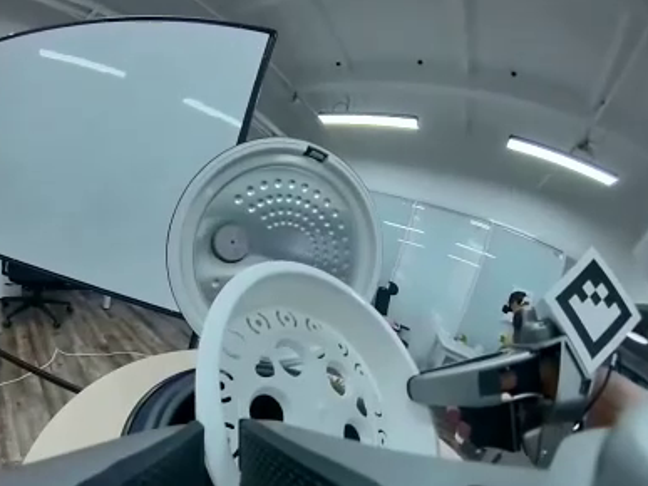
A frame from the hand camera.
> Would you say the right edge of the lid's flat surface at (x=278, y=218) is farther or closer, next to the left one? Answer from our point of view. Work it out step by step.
Normal (right, down, forward): (0.52, 0.05, -0.85)
Result: farther
